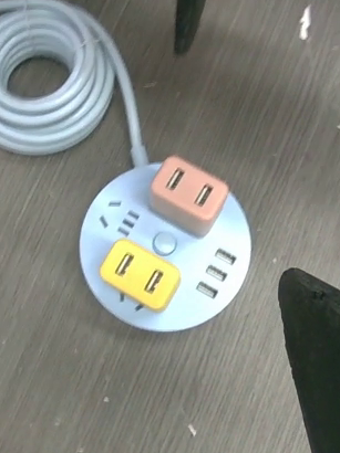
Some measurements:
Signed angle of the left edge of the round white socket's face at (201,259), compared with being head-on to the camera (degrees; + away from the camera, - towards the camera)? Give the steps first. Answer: Normal (right, down, forward): [0.02, -0.23, -0.97]
Result: -5
